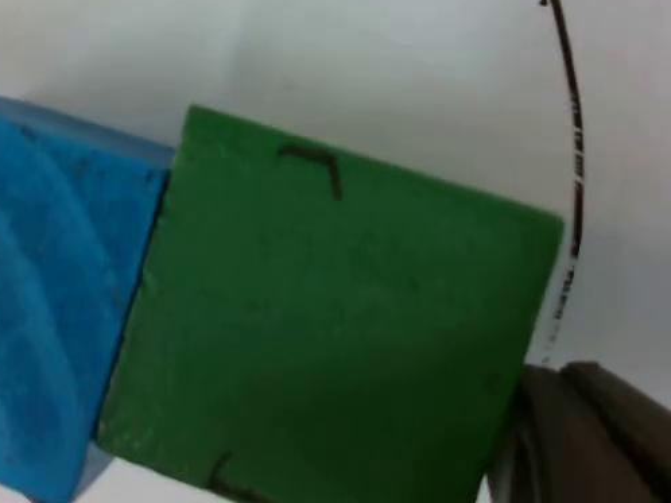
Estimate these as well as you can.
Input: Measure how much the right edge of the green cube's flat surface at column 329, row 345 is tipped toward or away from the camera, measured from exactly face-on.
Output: toward by 4°
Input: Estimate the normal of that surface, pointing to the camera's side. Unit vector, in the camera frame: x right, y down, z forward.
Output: (-0.06, 0.07, -1.00)
